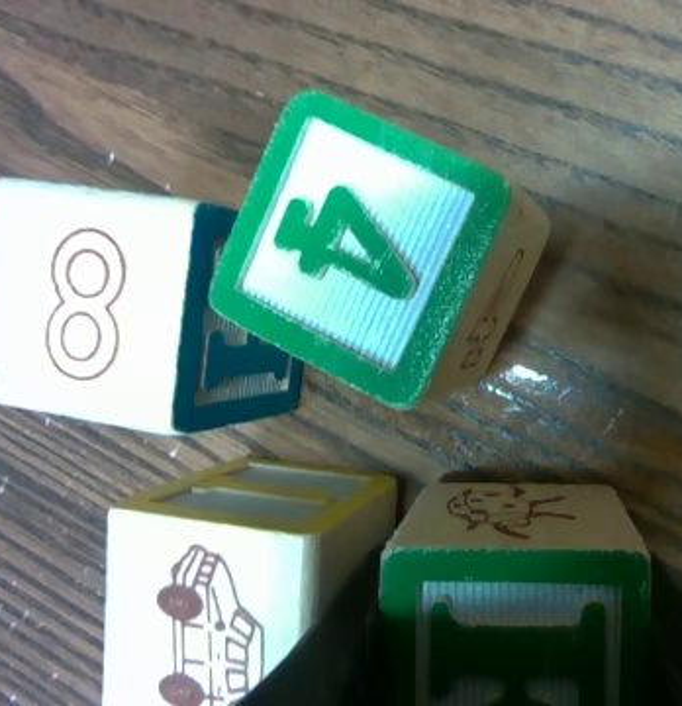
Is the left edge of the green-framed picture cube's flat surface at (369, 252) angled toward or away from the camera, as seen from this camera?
away

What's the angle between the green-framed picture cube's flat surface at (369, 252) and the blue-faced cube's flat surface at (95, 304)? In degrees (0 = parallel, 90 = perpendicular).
1°

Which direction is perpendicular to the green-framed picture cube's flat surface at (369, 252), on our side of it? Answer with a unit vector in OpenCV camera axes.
x=-0.44, y=0.05, z=-0.90

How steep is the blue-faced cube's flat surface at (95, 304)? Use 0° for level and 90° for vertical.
1°

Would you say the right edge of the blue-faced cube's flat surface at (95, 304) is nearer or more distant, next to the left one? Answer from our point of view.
nearer

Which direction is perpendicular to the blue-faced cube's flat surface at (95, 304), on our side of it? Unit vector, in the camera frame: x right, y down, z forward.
x=-0.44, y=0.04, z=-0.90

